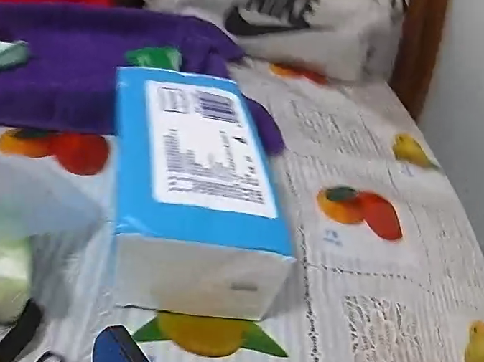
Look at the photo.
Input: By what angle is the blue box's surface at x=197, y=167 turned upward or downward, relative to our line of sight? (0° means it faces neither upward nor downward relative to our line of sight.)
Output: 51 degrees up.
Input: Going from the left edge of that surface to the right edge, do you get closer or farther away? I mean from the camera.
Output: Farther away.
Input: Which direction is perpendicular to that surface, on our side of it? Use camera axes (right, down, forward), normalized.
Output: x=0.29, y=-0.74, z=-0.60
